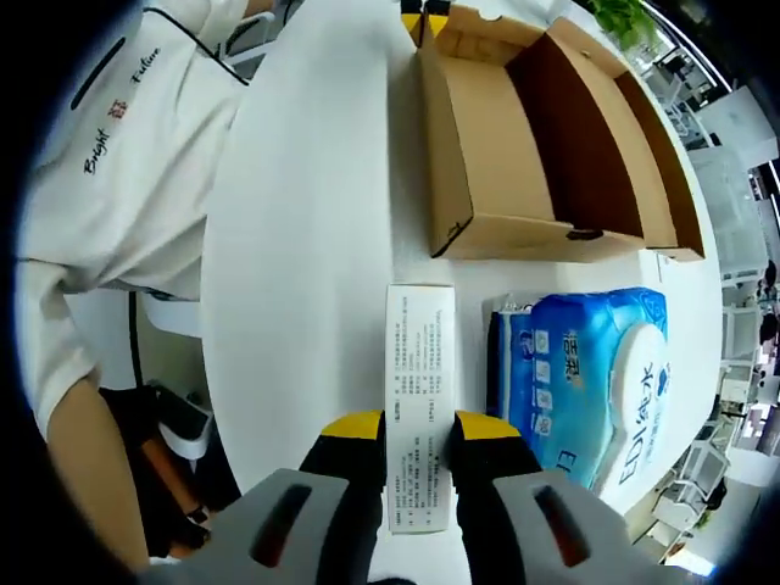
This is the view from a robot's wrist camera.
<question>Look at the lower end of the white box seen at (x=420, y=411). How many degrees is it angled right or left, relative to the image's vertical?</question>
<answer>1 degree left</answer>
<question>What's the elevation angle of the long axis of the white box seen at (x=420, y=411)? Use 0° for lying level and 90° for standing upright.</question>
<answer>7 degrees</answer>
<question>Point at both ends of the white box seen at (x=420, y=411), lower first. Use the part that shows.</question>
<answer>(x=417, y=532) and (x=421, y=285)</answer>
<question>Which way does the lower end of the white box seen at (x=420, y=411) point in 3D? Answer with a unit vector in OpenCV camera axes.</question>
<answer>(-0.03, 0.98, -0.21)</answer>
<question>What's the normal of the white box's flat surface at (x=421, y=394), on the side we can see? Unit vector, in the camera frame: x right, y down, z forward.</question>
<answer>(-0.03, -0.21, -0.98)</answer>
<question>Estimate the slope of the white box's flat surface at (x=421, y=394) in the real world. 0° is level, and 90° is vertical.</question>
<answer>9 degrees</answer>
